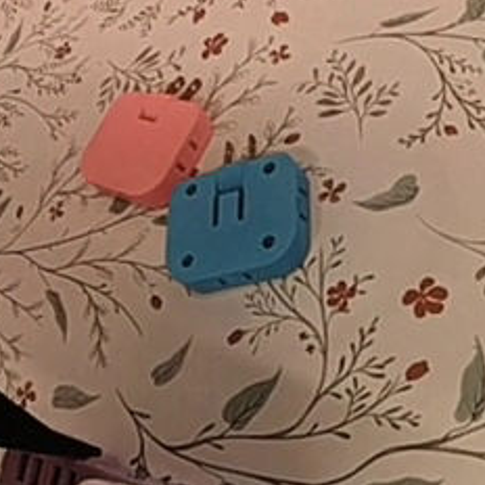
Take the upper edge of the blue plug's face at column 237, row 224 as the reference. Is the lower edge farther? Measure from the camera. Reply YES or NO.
NO
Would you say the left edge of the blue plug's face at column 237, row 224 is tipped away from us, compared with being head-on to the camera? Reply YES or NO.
YES
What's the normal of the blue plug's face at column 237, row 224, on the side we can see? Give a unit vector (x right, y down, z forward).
[-0.48, -0.39, -0.78]
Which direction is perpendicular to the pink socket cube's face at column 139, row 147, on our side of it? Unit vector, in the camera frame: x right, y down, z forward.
[-0.47, -0.40, -0.79]
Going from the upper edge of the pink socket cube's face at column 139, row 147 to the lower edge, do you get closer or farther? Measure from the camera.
Closer.
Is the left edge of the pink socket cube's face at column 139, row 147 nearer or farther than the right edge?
Farther.
